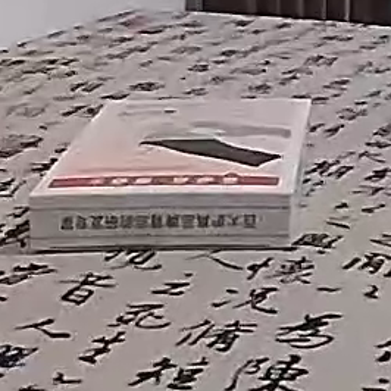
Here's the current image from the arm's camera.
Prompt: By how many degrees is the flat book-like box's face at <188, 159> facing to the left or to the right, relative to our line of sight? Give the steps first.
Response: Normal (right, down, forward): [-0.01, -0.94, -0.33]
Result: 2° left

